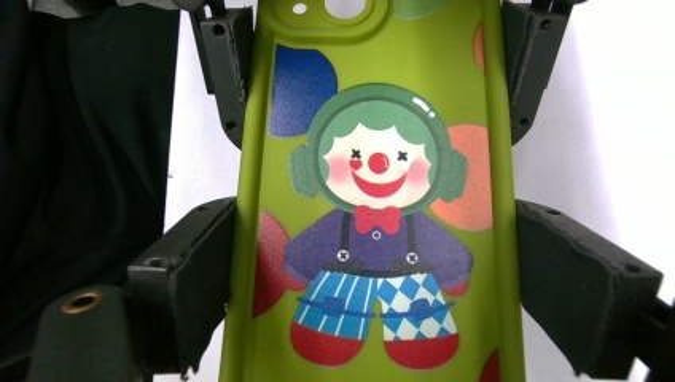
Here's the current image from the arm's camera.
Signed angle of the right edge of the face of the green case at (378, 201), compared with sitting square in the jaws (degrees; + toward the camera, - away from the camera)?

2

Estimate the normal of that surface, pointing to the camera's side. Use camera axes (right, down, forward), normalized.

x=-0.04, y=-0.14, z=-0.99

